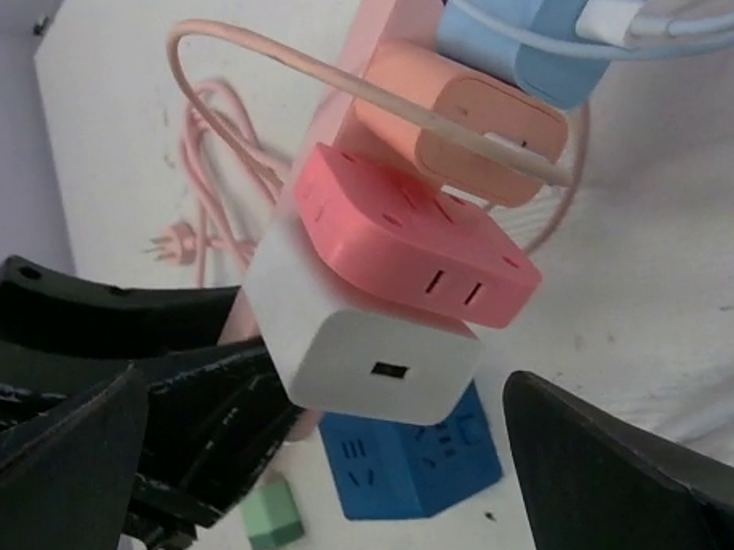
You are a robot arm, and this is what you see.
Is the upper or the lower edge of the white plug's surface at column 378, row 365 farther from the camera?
the lower edge
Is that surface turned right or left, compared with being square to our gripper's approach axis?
right
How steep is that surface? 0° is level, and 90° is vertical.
68 deg
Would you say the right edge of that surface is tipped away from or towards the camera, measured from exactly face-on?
away from the camera
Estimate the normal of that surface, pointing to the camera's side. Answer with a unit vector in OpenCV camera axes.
(0.31, 0.51, -0.80)
